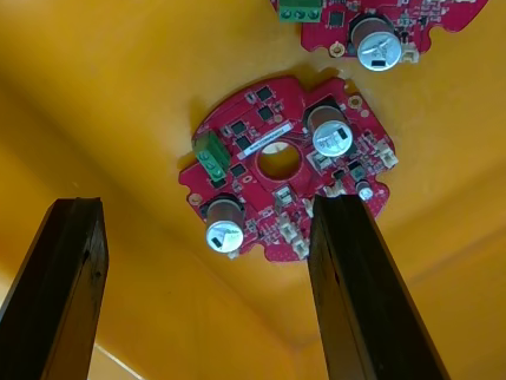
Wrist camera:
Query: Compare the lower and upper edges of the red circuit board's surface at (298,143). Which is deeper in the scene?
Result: the lower edge
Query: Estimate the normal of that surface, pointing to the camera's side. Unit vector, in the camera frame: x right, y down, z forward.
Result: [0.05, 0.56, -0.82]
